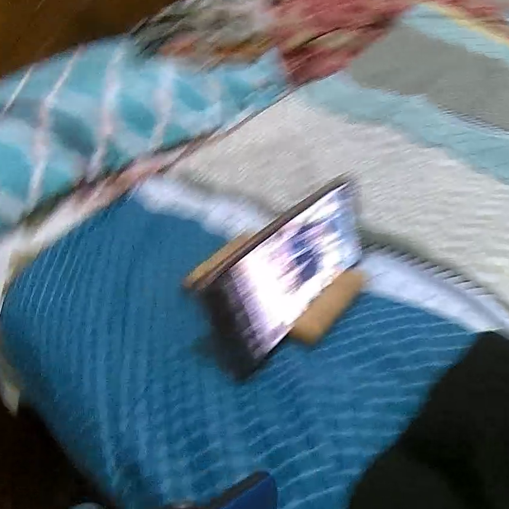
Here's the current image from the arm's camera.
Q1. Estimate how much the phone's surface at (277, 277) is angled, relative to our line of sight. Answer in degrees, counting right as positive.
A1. 46

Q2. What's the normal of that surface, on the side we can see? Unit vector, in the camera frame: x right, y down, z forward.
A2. [0.68, 0.06, -0.73]

